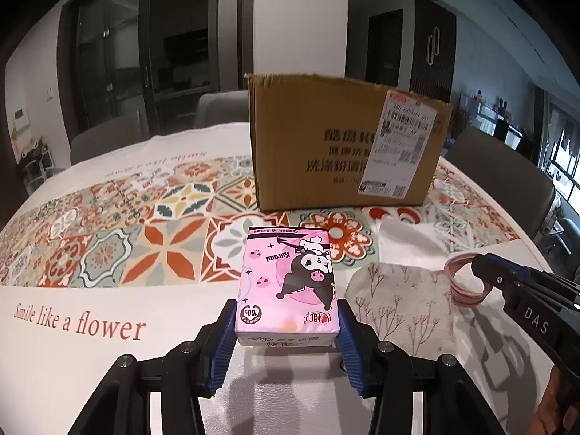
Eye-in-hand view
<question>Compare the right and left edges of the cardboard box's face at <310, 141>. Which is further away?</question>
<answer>Right</answer>
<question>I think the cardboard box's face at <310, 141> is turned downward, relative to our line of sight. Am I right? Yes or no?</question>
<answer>Yes</answer>
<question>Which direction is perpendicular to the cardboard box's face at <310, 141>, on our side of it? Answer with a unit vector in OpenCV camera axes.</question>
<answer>(0.15, 0.60, -0.78)</answer>
